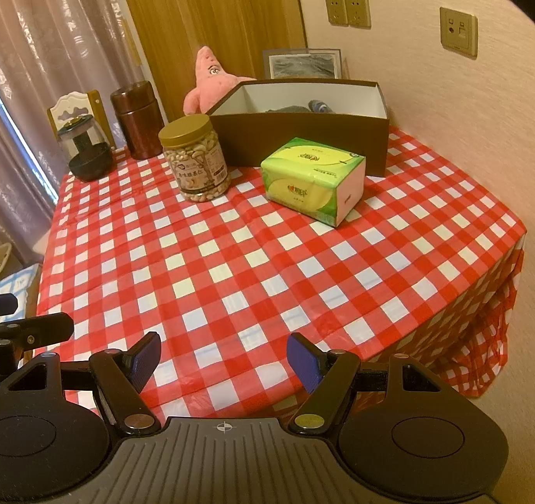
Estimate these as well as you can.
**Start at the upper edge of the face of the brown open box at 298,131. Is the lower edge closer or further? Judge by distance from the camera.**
Further

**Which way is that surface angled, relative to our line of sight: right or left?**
Left

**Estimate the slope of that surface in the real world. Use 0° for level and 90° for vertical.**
88 degrees

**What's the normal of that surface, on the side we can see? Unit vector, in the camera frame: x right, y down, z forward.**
x=-0.26, y=0.75, z=-0.60

